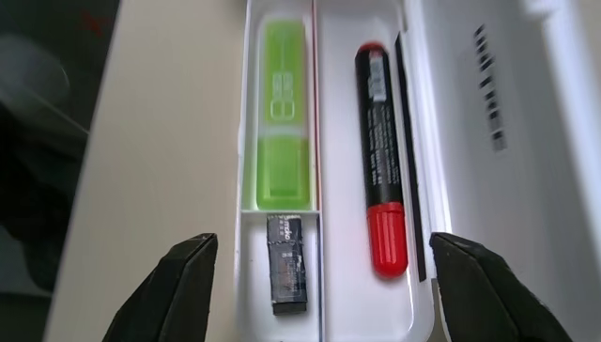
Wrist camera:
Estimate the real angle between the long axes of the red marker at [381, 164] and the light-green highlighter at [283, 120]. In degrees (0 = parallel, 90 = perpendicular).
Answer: 2 degrees
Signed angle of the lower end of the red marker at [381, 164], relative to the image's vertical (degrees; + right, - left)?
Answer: 6
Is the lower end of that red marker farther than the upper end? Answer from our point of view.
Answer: No
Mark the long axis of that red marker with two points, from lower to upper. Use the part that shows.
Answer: [392, 277] and [369, 42]
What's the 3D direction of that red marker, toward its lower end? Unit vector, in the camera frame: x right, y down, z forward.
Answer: [0.03, 0.92, -0.39]
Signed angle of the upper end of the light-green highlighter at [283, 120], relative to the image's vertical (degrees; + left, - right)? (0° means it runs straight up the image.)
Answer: 0
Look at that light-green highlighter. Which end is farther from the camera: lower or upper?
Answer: The upper end
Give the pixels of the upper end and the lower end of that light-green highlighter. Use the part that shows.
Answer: [283, 19] and [283, 210]
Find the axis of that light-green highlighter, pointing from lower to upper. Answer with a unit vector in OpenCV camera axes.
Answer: [-0.01, -0.91, 0.41]
